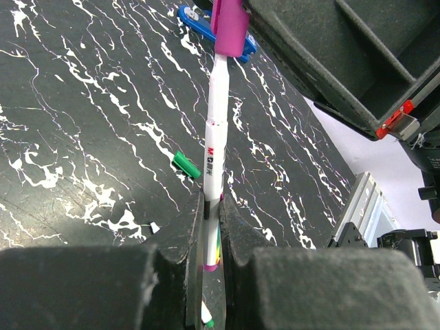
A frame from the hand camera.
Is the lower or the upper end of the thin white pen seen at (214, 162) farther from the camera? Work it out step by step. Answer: Ends: lower (208, 270); upper (221, 54)
Axis, upper to lower (right, down, forward): (-0.06, 0.89, 0.45)
Result: Lower
